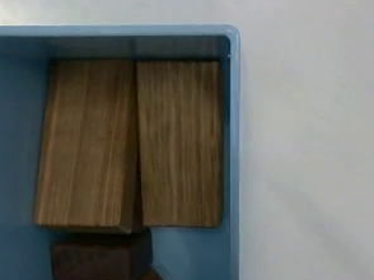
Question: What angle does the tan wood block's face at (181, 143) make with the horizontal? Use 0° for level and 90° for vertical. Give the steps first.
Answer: Normal (right, down, forward): [-0.15, 0.05, -0.99]
Up: [0.24, 0.06, -0.97]
Result: 23°

